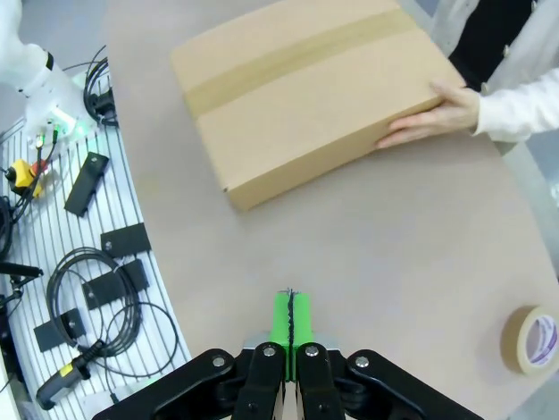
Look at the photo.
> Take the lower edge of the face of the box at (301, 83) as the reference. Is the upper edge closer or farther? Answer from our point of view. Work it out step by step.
Normal (right, down, forward): [-0.11, -0.23, -0.97]
Result: Farther
